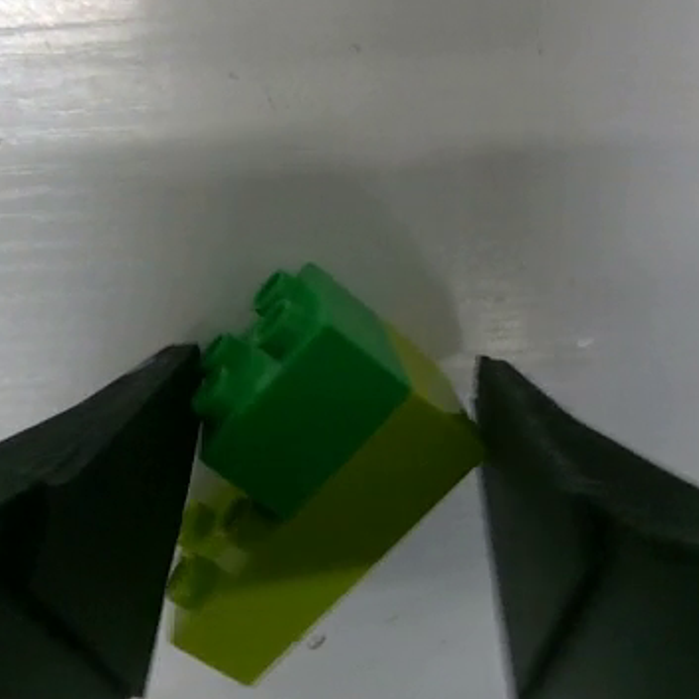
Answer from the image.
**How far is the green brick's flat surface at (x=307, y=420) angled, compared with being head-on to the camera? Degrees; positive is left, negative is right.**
-6

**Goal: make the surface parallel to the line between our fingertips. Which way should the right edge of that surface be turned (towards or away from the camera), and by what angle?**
turn it towards the camera by 9 degrees

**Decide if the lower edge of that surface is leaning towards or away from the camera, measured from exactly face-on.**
away

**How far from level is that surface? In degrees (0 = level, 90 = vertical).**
3 degrees

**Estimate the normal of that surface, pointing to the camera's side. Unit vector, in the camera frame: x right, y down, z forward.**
(0.13, 0.45, -0.88)

